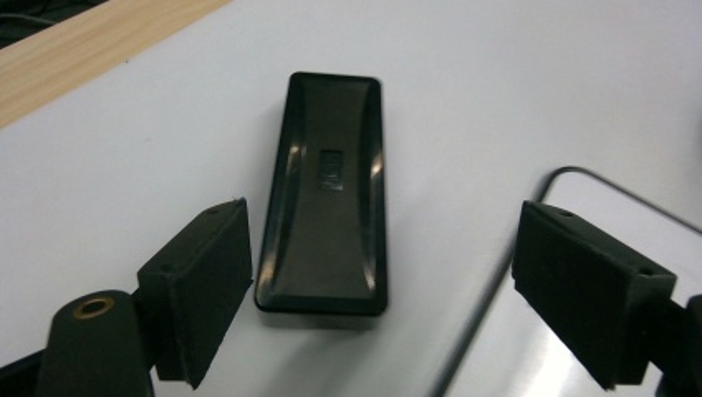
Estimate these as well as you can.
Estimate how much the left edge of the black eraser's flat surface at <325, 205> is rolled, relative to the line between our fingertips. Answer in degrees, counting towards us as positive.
5
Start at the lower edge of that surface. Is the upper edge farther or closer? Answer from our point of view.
farther
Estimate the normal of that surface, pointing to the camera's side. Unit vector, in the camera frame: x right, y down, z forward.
(0.09, -0.48, -0.87)
